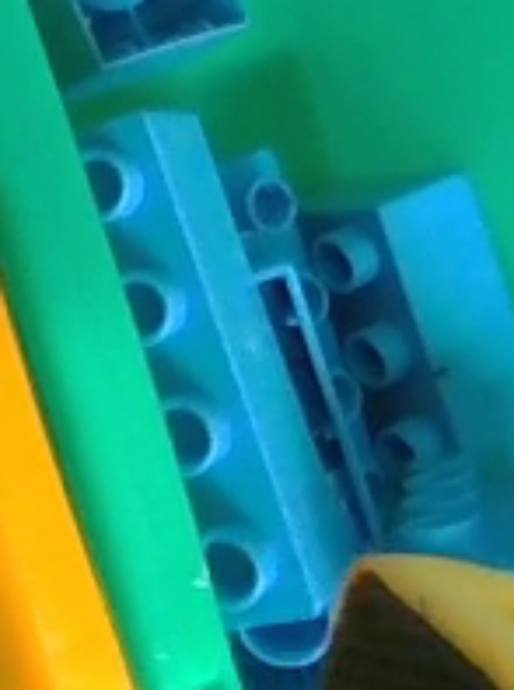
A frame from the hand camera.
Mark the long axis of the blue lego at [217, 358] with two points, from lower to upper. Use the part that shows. [304, 625] and [136, 113]
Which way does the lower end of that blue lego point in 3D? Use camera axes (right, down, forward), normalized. (0.28, 0.96, 0.04)
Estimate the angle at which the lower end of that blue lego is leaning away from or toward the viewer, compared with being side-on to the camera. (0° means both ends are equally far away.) away by 2°
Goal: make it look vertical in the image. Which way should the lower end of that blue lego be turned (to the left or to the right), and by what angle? turn it left by 18°
